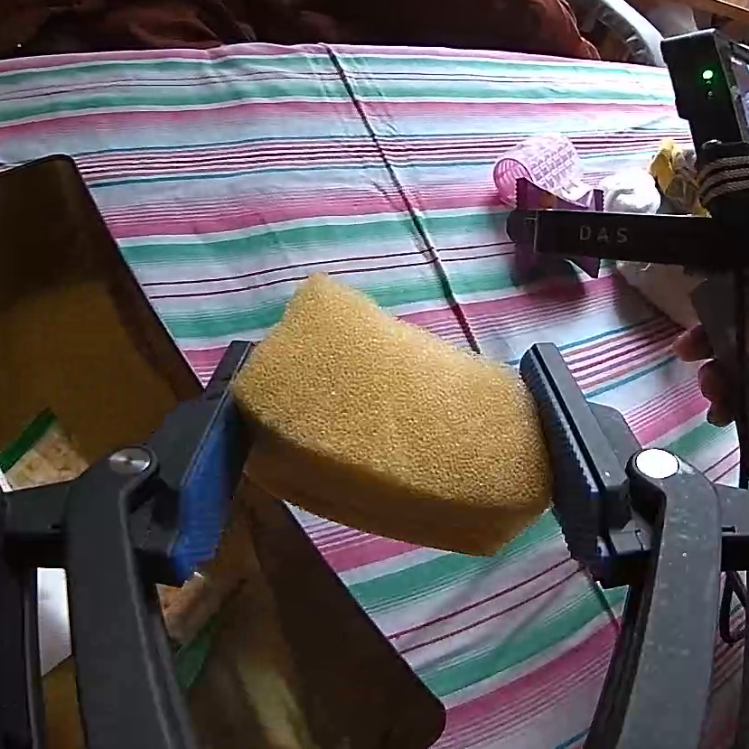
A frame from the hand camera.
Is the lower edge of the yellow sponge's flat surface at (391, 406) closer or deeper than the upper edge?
closer

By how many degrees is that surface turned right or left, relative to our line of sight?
10° right

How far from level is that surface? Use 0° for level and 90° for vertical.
5°

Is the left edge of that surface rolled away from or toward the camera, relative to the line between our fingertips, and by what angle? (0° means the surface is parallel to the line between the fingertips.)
8° toward

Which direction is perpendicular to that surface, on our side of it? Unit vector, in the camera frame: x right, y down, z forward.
x=0.13, y=-0.51, z=-0.85

